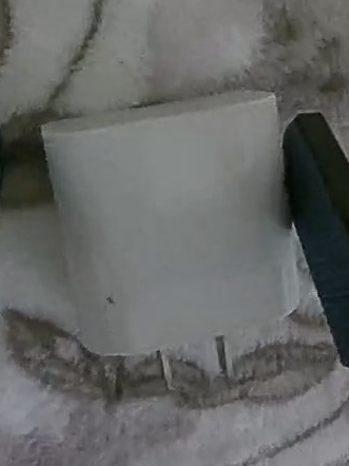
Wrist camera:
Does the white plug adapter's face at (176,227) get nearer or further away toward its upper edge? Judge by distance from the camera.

nearer

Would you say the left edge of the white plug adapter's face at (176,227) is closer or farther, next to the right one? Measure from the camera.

closer

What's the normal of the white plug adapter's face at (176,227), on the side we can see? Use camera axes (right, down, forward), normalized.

[0.14, 0.35, -0.93]

